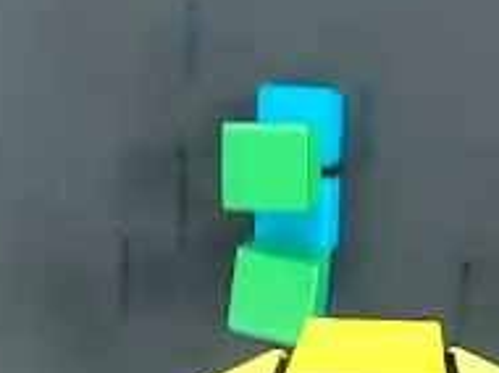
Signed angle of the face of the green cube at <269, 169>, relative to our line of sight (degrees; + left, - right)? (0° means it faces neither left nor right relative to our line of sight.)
15
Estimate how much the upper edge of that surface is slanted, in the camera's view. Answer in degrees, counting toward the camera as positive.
2
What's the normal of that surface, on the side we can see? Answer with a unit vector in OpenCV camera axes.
x=-0.30, y=0.07, z=-0.95
